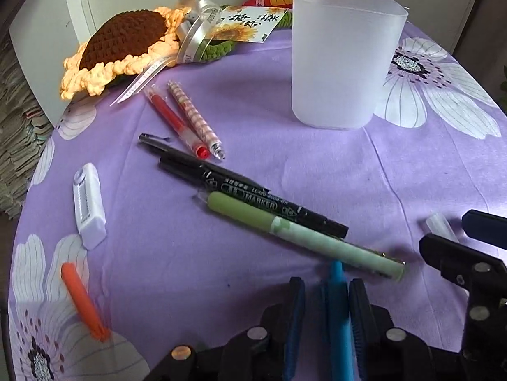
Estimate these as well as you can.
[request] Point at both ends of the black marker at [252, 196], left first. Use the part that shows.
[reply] [160, 158] and [346, 234]
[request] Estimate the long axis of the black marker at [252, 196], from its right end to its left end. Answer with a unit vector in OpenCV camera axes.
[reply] [-0.85, -0.34, 0.41]
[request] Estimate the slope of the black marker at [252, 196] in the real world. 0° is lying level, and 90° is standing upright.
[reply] 2°.
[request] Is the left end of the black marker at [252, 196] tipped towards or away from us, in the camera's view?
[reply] Away.
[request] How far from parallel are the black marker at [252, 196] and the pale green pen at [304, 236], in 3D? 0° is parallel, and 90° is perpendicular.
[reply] 3°.
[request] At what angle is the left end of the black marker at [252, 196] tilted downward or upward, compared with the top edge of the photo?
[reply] Up by 22°.
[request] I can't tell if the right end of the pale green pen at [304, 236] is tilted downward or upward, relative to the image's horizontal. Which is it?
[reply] Down.
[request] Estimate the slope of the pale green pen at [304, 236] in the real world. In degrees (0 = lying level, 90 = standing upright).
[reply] 0°.
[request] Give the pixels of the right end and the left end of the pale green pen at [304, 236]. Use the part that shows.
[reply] [404, 272] and [205, 198]
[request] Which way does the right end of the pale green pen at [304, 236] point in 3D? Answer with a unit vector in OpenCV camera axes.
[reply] [0.88, 0.32, -0.36]
